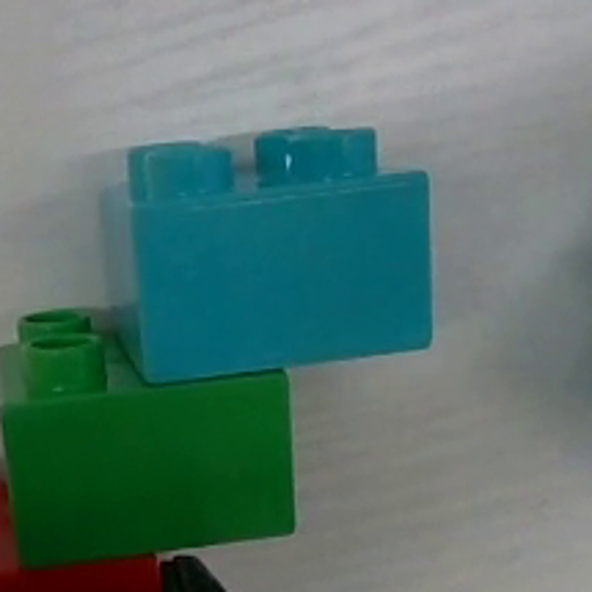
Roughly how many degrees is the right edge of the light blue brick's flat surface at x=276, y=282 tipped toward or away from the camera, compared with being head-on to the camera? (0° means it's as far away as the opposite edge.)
Away by 13 deg
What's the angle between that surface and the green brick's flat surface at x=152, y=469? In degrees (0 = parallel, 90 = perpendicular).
1 deg
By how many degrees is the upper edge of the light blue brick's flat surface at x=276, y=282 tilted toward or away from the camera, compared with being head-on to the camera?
Toward by 9 deg
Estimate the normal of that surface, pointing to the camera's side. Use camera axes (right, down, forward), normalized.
[0.23, 0.16, -0.96]
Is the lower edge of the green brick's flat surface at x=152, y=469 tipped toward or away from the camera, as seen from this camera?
Away
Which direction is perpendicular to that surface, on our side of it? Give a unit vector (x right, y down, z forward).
[0.21, 0.16, -0.96]
